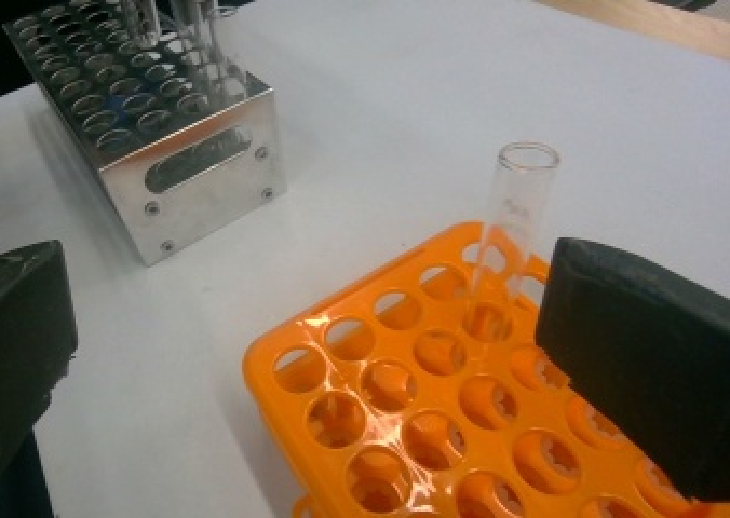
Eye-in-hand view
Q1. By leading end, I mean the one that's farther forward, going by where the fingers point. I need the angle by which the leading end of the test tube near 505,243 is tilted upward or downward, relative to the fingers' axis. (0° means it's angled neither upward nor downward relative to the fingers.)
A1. 62° down

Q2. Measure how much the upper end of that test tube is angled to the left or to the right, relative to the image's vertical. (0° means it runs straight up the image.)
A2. 15° right

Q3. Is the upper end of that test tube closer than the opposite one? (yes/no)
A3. yes

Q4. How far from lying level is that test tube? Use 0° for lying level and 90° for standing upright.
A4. 86°

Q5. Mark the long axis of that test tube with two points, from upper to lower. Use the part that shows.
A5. 532,142 and 479,339

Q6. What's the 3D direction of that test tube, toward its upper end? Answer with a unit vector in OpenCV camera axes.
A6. x=-0.02, y=-0.68, z=-0.73

